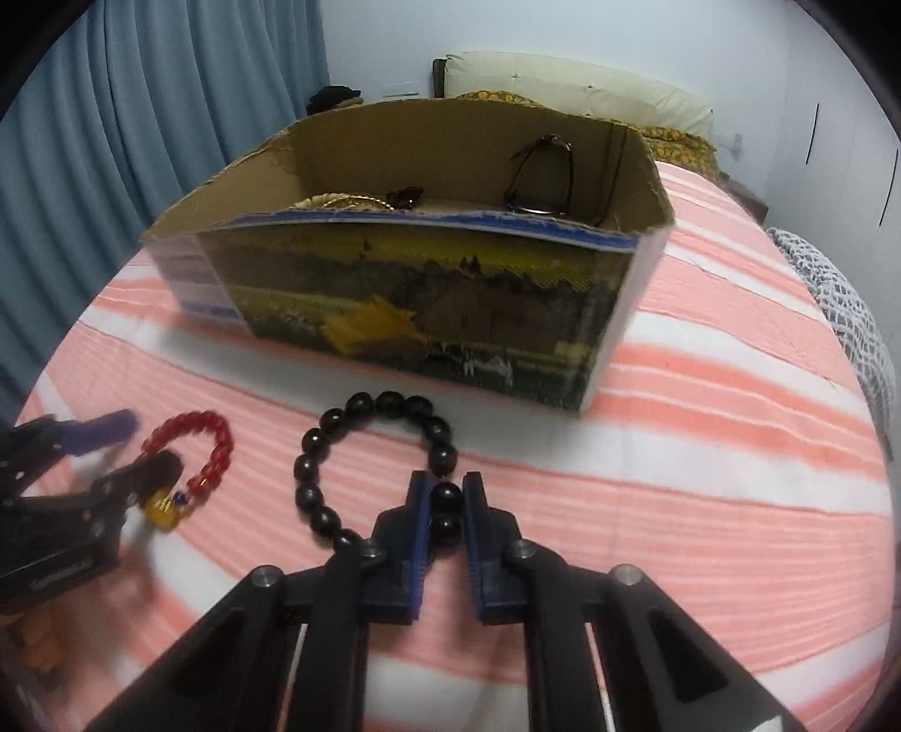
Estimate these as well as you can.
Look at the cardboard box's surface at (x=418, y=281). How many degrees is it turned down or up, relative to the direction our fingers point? down by 41°
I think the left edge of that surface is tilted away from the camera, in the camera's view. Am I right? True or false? true
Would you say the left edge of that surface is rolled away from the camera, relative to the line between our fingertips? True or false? true
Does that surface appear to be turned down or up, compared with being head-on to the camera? down
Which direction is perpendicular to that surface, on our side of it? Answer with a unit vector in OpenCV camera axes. [-0.31, 0.75, -0.59]
